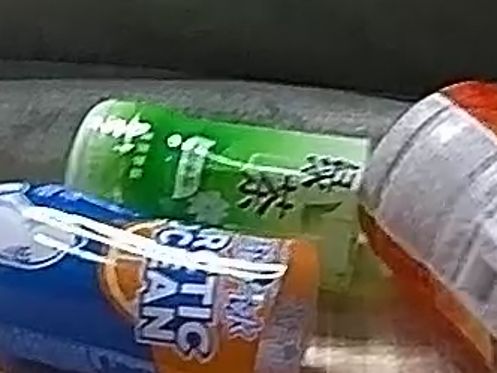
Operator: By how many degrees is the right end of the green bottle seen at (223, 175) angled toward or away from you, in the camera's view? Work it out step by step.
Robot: Ends: right (376, 208); left (72, 140)
Axis, left to right (right, down, forward): x=0.96, y=0.22, z=-0.17
Result: 12 degrees toward me
